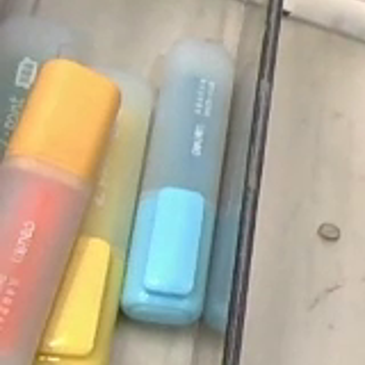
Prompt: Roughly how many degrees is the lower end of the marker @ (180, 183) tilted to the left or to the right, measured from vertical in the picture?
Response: 9° left

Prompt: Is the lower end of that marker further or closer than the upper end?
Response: Closer

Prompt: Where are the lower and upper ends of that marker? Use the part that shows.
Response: (158, 324) and (203, 41)

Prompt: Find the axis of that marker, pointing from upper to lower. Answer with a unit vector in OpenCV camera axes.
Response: (-0.12, 0.78, -0.61)

